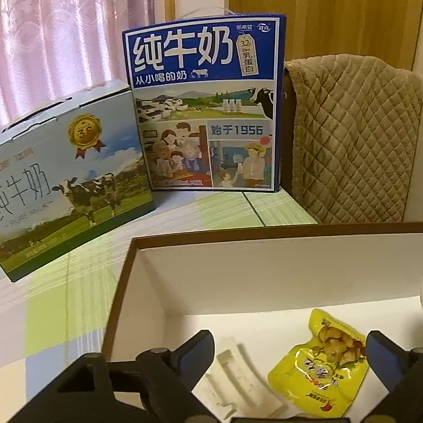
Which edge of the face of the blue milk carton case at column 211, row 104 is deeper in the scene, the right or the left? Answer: left
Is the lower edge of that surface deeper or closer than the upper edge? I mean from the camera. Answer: deeper
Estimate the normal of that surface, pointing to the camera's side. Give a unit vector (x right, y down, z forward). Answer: [-0.20, 0.60, -0.78]
